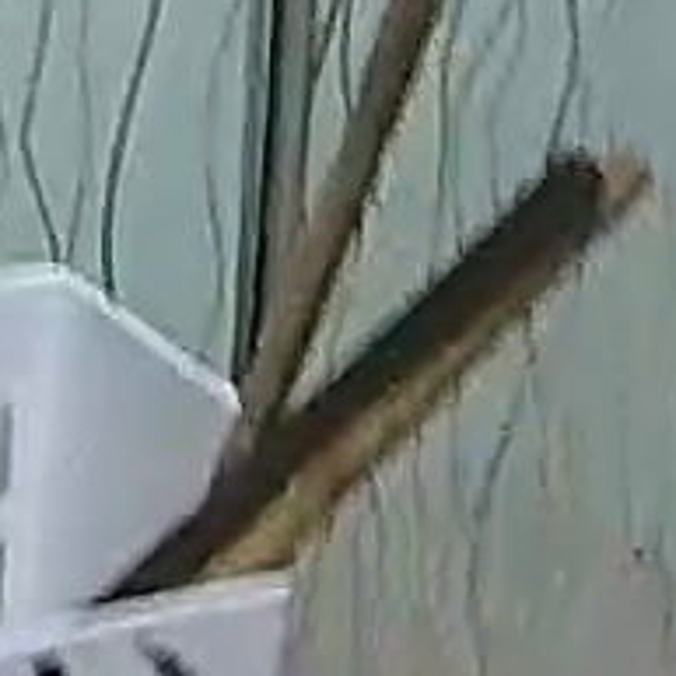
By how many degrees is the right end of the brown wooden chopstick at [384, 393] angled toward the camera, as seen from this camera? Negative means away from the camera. 21
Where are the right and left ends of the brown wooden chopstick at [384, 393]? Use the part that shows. [630, 156] and [134, 627]
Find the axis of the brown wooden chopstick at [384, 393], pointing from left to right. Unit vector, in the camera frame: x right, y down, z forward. [0.67, -0.65, -0.34]
